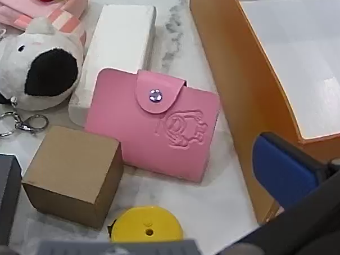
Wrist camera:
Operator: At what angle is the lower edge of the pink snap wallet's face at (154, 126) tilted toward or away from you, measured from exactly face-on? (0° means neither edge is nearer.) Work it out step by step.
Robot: Normal (right, down, forward): [-0.07, 0.09, -0.99]
Result: away by 5°
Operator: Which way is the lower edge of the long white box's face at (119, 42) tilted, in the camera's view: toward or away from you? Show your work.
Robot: Normal (right, down, forward): [0.01, -0.60, -0.80]
Result: toward
